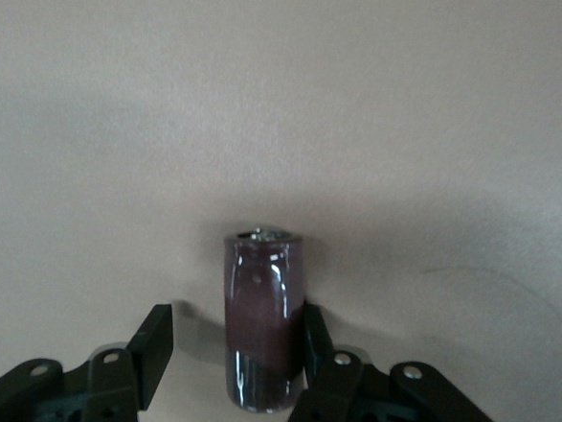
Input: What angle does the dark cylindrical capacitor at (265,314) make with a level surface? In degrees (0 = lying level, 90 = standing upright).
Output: 0°
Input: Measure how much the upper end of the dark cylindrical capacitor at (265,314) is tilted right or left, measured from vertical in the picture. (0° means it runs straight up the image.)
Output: 2° right
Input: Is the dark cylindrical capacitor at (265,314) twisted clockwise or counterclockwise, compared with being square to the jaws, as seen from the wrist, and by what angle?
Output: 3° clockwise
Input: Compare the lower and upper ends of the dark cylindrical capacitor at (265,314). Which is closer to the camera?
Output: upper
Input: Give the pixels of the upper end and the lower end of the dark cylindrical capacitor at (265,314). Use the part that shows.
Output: (268,229) and (261,412)
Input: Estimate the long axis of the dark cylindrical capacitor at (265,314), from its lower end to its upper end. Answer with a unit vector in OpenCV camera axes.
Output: (0.04, -1.00, -0.08)
